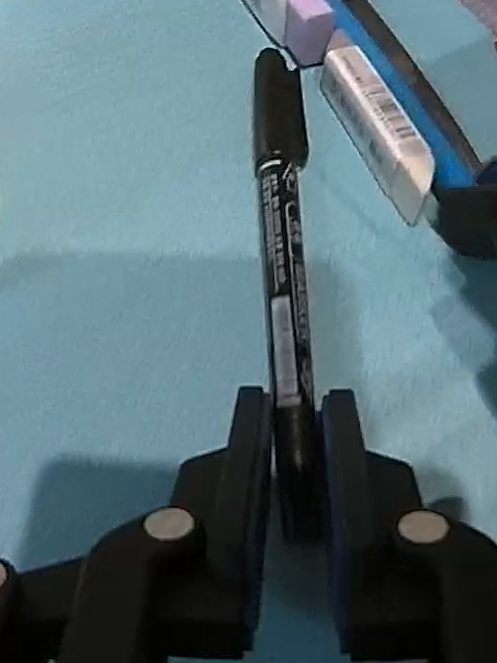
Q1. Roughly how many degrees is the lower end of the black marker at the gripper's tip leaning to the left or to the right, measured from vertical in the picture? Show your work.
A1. Ends: lower (302, 541); upper (272, 49)
Result: 4° right.

